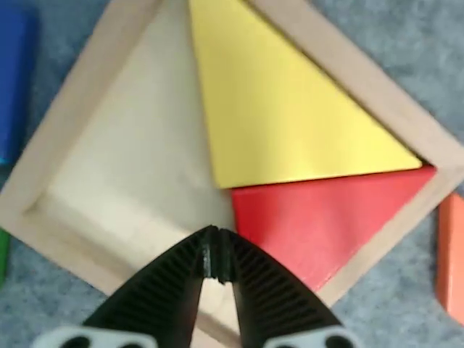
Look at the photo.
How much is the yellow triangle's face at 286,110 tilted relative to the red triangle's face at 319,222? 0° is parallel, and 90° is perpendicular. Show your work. Normal (right, down, forward): [-0.05, 0.28, -0.96]
Other normal: [-0.03, 0.29, -0.95]
Result: 1°
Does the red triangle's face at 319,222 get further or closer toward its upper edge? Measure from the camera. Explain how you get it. Normal (right, down, forward): [-0.03, 0.29, -0.95]
Result: closer
